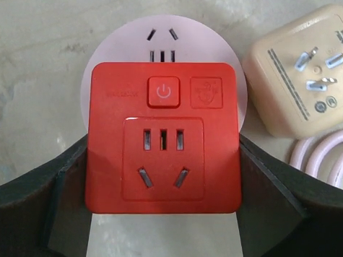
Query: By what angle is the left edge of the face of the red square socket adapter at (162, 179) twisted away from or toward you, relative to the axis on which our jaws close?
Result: 0 degrees
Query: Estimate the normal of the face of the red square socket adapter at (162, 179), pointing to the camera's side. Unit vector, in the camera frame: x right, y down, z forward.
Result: x=0.01, y=-0.10, z=-1.00
